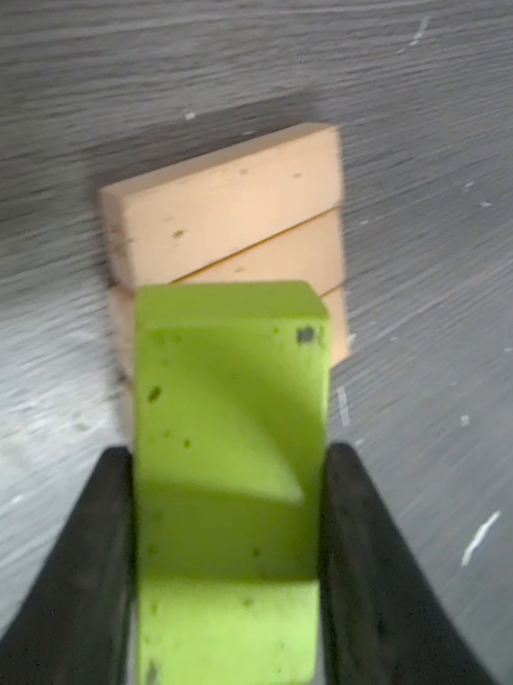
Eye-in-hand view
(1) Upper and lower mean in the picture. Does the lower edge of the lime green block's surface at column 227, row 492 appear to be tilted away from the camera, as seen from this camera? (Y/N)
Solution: Y
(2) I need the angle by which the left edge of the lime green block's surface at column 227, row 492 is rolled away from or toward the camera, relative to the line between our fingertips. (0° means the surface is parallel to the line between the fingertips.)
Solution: toward by 6 degrees
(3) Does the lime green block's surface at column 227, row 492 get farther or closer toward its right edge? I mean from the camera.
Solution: farther
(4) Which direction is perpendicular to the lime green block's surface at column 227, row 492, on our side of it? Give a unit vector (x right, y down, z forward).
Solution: (0.17, 0.39, -0.91)
